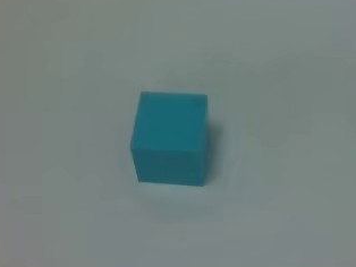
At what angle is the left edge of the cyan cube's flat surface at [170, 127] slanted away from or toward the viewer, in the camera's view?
5 degrees away from the viewer.
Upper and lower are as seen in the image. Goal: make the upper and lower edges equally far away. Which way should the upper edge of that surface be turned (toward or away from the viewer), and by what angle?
Turn it 33 degrees toward the viewer.
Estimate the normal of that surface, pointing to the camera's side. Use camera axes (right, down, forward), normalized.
(-0.07, -0.54, -0.84)
